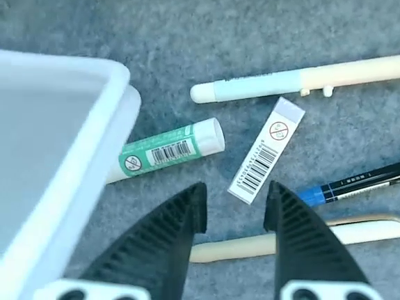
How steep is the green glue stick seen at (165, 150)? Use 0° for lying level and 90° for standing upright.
1°
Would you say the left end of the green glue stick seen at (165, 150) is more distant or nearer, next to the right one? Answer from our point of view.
More distant
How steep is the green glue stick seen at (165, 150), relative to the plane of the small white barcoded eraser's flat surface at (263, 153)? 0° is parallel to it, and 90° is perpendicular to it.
1°
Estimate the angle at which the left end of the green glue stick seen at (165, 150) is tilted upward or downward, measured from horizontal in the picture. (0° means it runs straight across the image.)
19° downward
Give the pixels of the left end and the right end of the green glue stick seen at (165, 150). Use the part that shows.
(102, 172) and (222, 131)
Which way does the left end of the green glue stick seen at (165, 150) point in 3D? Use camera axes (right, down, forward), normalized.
[-0.91, 0.30, 0.29]
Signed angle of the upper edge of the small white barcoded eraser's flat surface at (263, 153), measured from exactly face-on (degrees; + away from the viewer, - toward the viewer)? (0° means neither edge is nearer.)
-8
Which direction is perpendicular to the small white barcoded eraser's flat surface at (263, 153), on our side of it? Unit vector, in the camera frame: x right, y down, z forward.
[-0.25, 0.13, -0.96]
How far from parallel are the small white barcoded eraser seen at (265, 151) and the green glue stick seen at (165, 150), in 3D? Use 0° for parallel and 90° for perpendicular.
41°
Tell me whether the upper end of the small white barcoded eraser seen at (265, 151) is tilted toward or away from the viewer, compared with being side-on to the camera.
Toward the viewer
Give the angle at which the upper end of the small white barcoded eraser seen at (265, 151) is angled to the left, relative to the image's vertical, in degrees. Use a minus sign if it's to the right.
-31
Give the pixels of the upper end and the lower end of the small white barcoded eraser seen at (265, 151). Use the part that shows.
(293, 104) and (237, 197)
